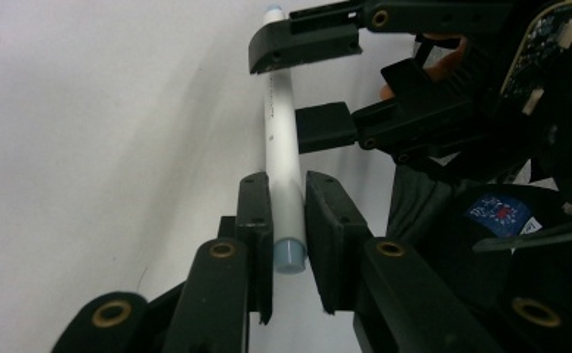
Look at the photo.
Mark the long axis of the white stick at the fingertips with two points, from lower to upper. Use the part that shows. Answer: (292, 273) and (277, 70)
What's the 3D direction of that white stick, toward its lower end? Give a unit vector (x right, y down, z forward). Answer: [0.06, 0.85, -0.53]
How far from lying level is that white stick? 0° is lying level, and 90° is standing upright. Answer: 9°
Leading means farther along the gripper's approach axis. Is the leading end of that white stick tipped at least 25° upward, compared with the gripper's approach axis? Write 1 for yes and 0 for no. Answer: 1
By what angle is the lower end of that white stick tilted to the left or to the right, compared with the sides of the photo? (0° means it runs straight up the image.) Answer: right by 4°
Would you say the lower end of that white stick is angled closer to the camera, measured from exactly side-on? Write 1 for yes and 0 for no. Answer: 1
